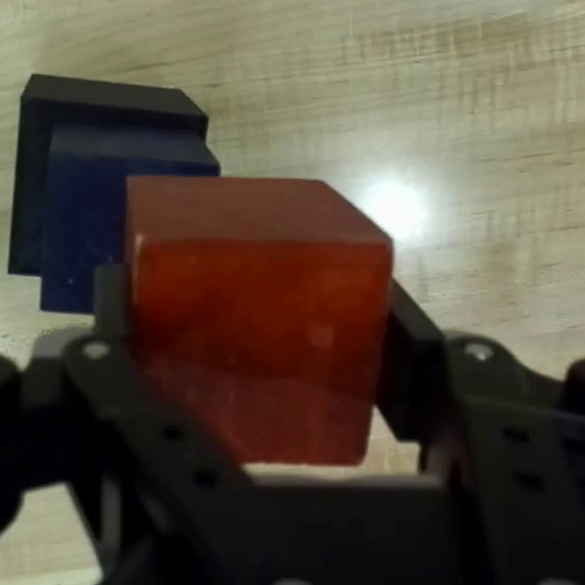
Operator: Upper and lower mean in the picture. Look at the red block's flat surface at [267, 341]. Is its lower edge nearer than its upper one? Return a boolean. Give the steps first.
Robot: Normal (right, down, forward): [0.19, 0.36, -0.92]
Result: False
